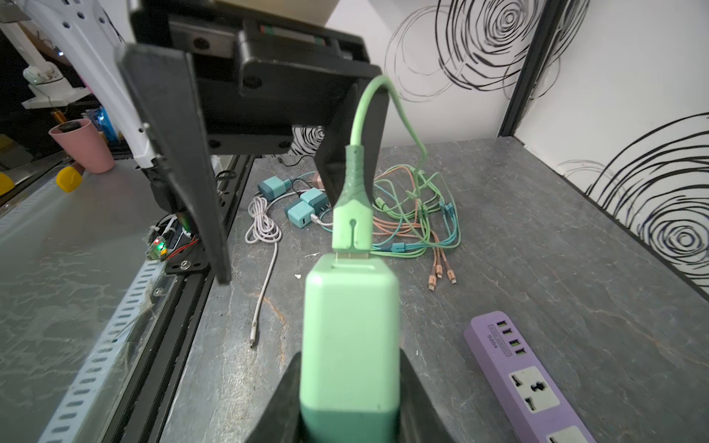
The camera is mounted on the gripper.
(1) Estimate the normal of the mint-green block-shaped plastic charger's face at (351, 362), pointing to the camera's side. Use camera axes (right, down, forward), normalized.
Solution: x=0.00, y=-0.02, z=-1.00
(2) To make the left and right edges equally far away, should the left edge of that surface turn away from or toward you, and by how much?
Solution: turn it 1 deg toward me
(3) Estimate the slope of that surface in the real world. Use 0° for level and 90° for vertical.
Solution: 46 deg
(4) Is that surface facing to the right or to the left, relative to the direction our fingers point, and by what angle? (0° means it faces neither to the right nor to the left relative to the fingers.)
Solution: 3 deg left
